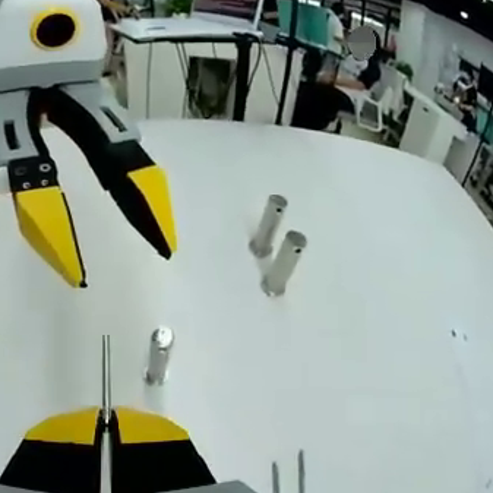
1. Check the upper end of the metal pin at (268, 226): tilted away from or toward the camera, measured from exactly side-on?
toward
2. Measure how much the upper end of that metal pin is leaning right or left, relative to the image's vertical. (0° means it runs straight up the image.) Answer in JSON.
{"direction": "right", "degrees": 21}
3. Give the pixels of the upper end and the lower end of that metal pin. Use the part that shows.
(279, 195) and (256, 256)
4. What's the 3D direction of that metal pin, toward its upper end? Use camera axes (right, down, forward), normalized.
x=0.28, y=-0.71, z=-0.64
